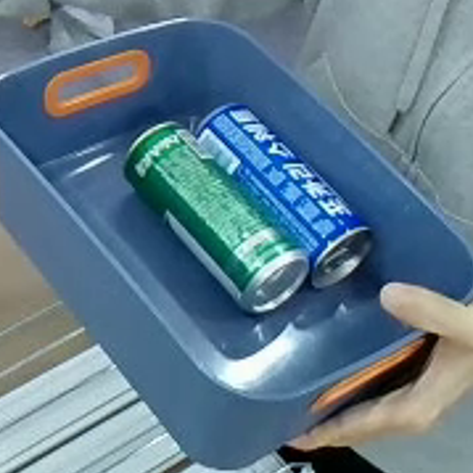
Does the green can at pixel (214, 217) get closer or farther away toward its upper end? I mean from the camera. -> farther away
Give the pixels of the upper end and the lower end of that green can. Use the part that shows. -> (138, 138) and (288, 297)
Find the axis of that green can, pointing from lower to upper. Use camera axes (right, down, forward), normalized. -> x=-0.60, y=-0.66, z=0.45
